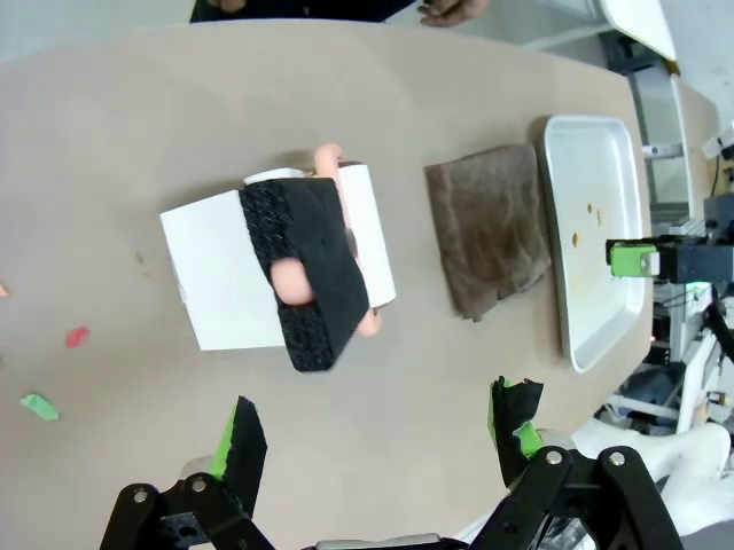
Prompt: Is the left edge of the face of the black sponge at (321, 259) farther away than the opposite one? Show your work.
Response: Normal (right, down, forward): (0.95, -0.23, -0.23)
Result: No.

